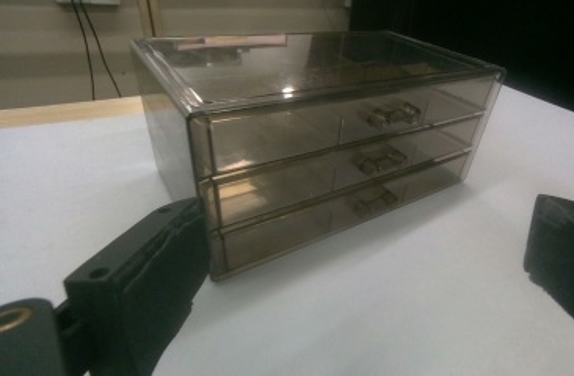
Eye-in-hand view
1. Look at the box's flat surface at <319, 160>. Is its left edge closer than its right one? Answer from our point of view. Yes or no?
yes
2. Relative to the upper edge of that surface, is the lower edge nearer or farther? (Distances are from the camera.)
farther
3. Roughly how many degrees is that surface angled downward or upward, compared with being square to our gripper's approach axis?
down by 21 degrees
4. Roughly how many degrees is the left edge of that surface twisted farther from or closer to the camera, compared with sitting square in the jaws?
closer by 35 degrees
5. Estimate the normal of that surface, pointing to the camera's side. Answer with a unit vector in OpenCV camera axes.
[0.48, 0.51, -0.71]
